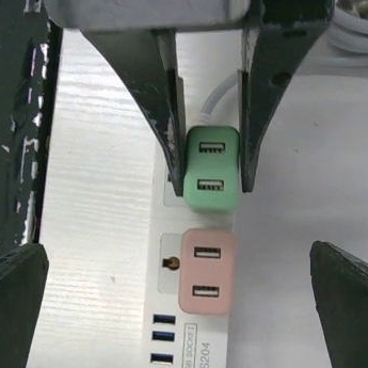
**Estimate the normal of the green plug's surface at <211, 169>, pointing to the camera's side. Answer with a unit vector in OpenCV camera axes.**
(-0.12, -0.10, -0.99)

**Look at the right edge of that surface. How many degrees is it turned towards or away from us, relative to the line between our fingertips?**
Towards us by 7°.

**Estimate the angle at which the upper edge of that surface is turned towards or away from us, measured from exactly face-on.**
Away from us by 8°.

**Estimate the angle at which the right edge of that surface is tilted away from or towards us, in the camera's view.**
Towards us by 4°.

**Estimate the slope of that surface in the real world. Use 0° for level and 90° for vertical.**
2°.

